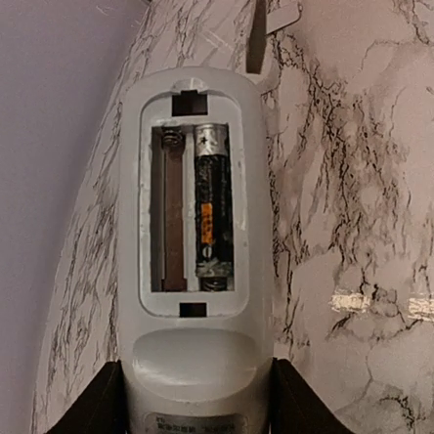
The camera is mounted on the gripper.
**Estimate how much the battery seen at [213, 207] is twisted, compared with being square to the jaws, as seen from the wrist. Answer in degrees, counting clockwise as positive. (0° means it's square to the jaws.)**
0

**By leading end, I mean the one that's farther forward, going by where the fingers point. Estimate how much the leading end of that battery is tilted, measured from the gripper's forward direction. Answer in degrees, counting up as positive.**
57

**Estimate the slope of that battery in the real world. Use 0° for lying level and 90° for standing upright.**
13°.

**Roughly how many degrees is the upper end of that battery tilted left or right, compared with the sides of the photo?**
2° left.

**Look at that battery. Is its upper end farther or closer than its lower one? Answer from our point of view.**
Farther.

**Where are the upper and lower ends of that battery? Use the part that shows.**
[210, 124] and [215, 290]

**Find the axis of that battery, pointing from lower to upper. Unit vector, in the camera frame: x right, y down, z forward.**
[-0.03, -0.99, 0.13]

